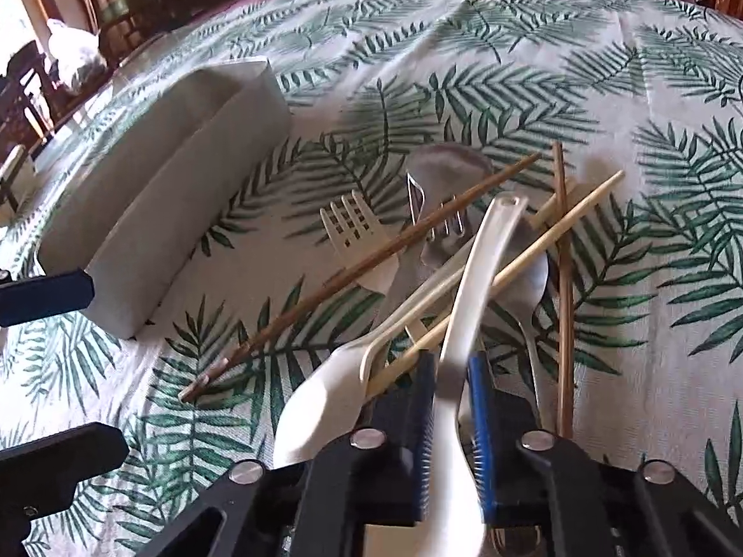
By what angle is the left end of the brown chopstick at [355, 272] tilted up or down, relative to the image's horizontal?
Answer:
35° down
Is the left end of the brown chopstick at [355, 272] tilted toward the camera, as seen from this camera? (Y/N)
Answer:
N
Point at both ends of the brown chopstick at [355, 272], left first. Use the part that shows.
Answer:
[180, 400] and [539, 152]
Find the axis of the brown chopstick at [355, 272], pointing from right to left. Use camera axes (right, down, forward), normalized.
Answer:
(-0.82, 0.56, 0.09)
